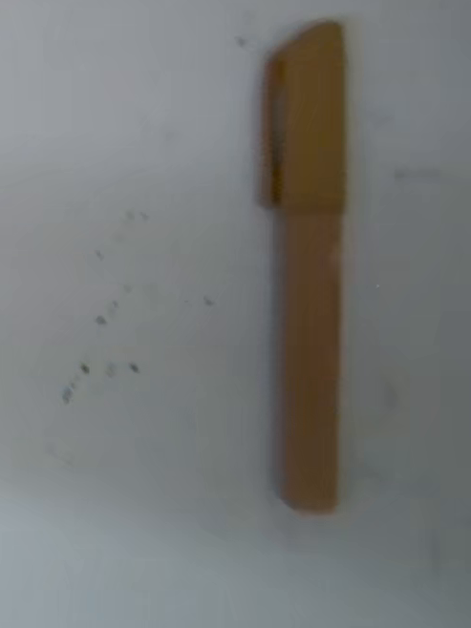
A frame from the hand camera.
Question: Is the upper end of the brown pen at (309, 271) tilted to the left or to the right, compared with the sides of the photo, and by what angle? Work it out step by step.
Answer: Ends: upper (307, 25); lower (311, 512)
Result: 0°.

